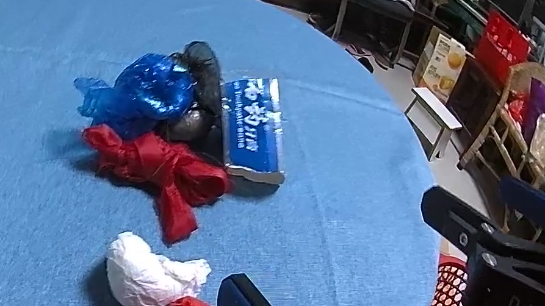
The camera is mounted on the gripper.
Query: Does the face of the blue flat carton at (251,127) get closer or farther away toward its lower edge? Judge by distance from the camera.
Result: closer
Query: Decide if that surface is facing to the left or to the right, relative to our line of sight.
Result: right
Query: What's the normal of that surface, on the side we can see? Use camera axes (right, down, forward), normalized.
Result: (0.26, -0.25, -0.93)
